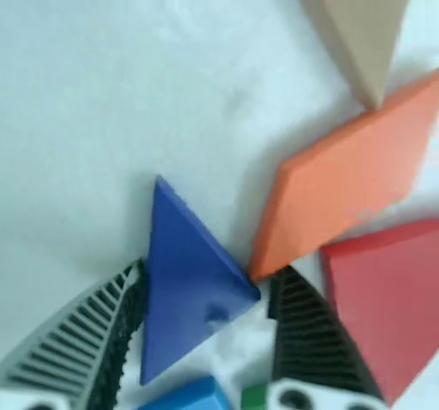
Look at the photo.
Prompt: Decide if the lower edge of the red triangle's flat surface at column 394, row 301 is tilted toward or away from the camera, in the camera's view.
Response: Away

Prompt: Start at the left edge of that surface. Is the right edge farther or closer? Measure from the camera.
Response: Farther

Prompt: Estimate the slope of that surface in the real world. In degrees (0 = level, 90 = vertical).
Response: 1°

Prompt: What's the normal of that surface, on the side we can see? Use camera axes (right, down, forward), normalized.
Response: x=0.18, y=0.36, z=-0.92

